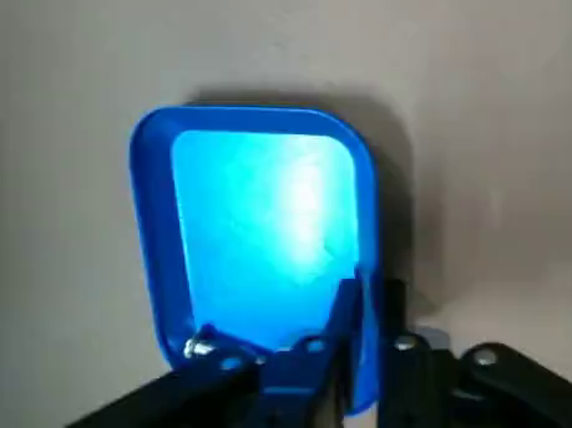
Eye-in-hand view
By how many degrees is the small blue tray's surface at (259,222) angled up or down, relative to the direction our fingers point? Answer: down by 6°
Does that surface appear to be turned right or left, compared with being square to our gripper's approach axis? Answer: left
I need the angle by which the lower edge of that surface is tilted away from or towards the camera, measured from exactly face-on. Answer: away by 25°
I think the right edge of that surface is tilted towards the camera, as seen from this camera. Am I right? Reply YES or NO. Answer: YES
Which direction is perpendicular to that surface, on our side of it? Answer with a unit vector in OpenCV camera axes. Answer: (-0.40, 0.37, -0.84)
